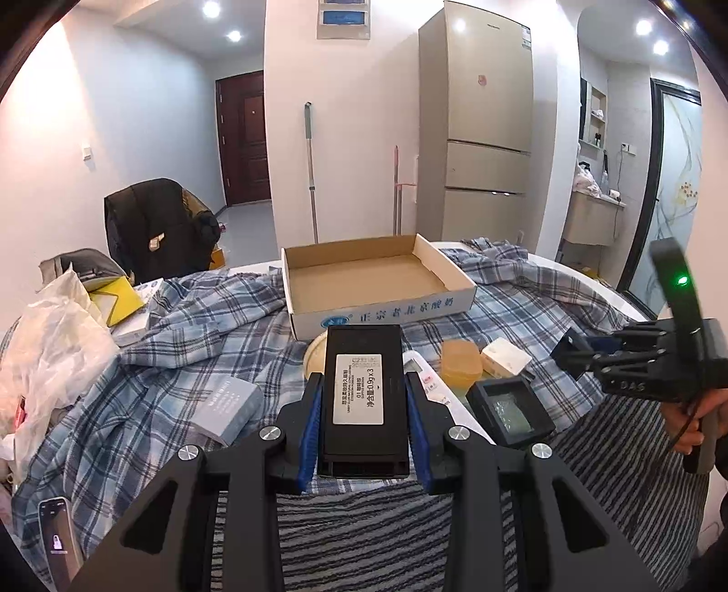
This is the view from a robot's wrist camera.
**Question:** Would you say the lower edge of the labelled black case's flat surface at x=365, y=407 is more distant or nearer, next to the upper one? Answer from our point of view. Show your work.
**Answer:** Normal (right, down, forward): [-0.04, -0.70, -0.72]
Result: nearer

